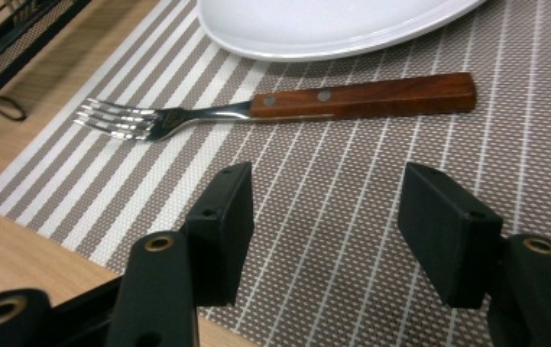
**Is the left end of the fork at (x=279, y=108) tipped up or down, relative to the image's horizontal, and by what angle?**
down by 6°

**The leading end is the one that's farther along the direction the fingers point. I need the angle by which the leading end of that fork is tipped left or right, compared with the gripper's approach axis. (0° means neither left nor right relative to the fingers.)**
left by 70°

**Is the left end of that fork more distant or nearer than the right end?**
more distant

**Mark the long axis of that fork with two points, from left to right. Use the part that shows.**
(x=76, y=129) and (x=475, y=90)

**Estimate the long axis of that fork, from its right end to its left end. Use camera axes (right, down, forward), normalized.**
x=-0.91, y=0.02, z=0.42

